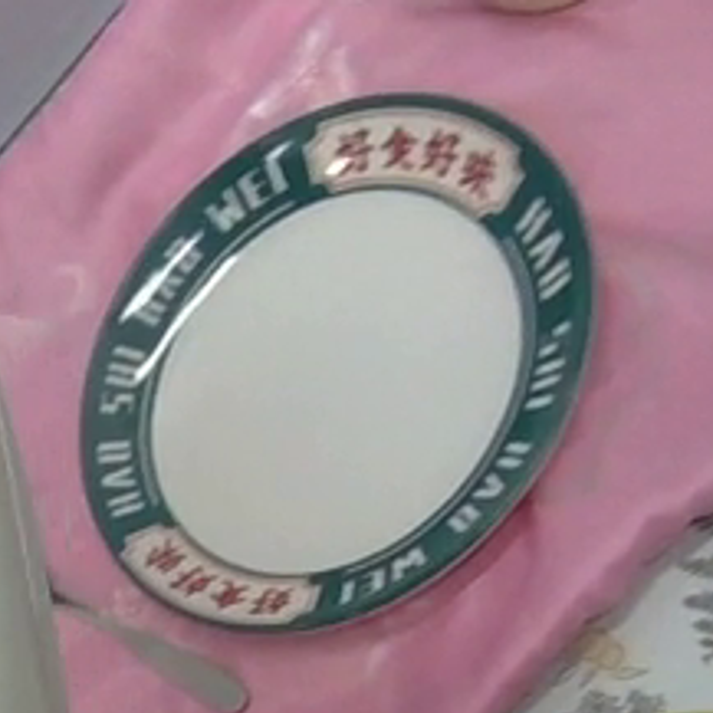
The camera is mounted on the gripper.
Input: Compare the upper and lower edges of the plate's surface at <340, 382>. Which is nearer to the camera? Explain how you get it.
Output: Normal (right, down, forward): x=-0.42, y=-0.41, z=-0.81
Result: Lower.
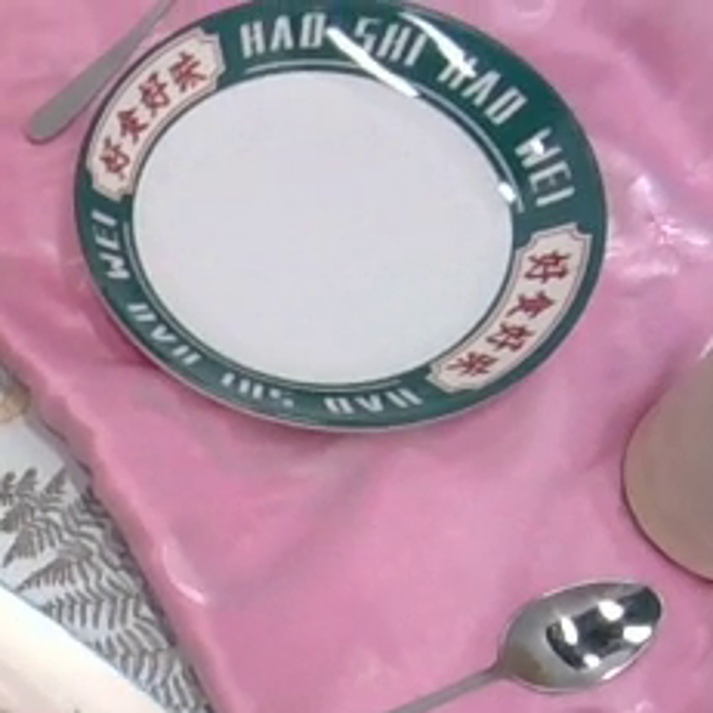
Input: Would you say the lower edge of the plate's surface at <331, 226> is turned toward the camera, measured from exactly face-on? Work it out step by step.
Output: Normal (right, down, forward): x=0.32, y=-0.51, z=-0.80
Result: Yes.
